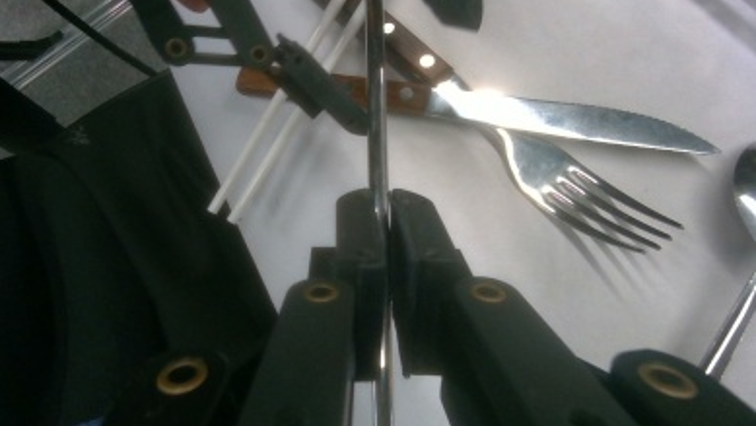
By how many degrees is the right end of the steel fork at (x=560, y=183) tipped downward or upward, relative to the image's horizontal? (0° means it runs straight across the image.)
downward by 38°
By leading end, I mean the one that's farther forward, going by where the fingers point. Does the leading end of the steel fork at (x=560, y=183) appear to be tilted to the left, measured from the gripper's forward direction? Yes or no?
yes
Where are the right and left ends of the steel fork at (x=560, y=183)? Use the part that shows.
(x=651, y=255) and (x=480, y=122)
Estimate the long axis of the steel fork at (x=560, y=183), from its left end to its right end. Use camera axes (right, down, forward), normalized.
x=0.70, y=0.67, z=-0.25
